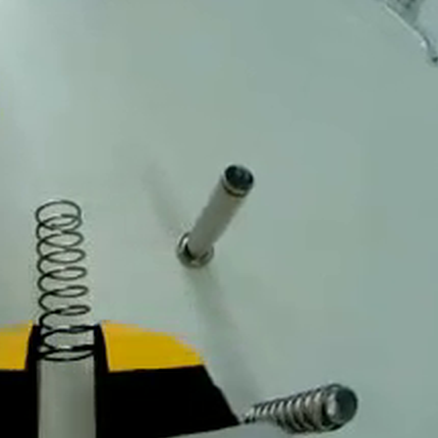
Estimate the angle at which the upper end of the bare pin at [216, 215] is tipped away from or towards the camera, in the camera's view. 55 deg towards
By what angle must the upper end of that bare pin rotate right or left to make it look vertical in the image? turn it 32 deg left
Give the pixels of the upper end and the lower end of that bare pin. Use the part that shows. [245, 167] and [185, 262]
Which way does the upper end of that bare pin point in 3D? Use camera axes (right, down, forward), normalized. [0.32, -0.49, -0.81]
